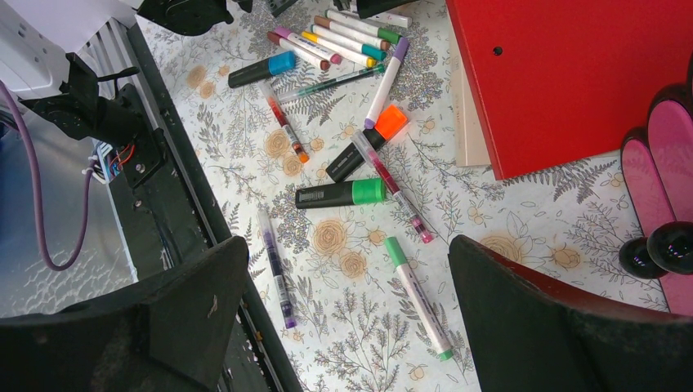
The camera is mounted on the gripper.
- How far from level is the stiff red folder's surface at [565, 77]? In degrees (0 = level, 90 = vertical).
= 21°
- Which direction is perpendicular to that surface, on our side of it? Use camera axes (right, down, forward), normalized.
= [-0.14, 0.00, -0.99]
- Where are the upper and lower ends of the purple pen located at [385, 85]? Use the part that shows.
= [406, 38] and [367, 129]
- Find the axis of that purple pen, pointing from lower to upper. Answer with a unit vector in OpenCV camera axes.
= [0.37, -0.89, 0.26]
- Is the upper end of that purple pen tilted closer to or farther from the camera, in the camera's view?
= farther
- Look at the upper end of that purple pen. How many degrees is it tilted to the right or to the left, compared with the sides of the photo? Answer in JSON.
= {"direction": "right", "degrees": 23}
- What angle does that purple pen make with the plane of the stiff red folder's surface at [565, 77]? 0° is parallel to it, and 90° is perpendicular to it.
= 18°
